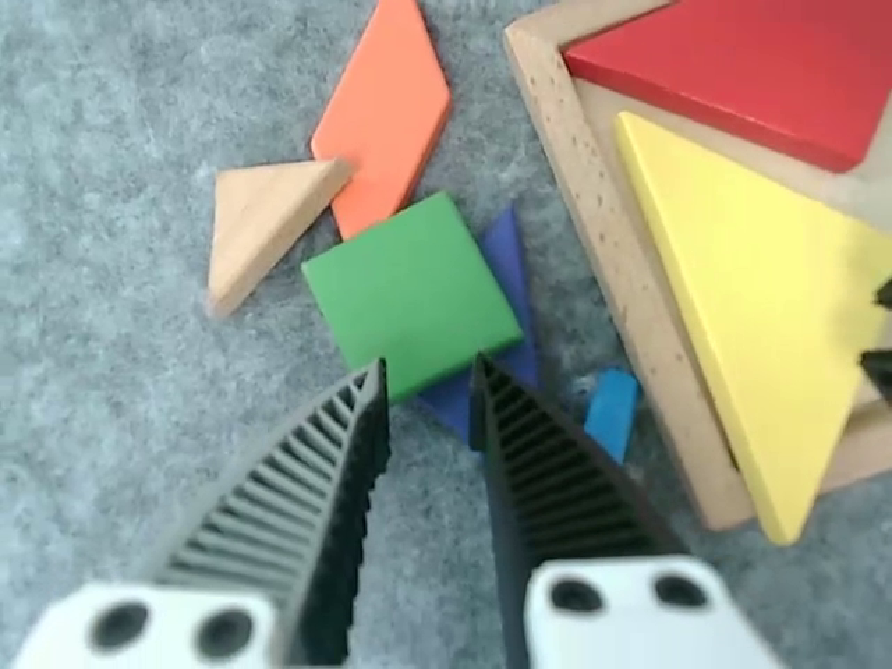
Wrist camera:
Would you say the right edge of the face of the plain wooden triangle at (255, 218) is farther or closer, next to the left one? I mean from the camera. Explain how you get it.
Normal (right, down, forward): (-0.35, -0.24, -0.91)
Result: Closer.
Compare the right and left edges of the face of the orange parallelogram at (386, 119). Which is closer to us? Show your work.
Normal (right, down, forward): (-0.09, -0.22, -0.97)
Result: The right edge.
